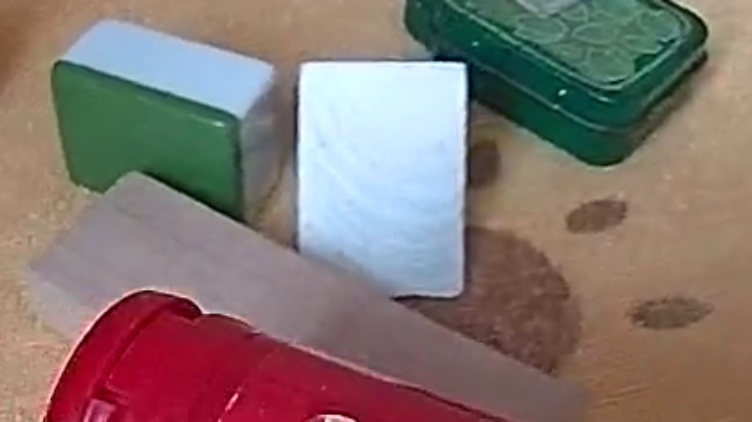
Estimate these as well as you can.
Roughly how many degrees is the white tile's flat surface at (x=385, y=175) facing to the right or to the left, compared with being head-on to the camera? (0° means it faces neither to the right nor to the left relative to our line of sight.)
3 deg right
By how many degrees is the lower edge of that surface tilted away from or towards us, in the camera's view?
2 deg towards
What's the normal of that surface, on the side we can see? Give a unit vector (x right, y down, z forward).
(0.05, 0.00, -1.00)
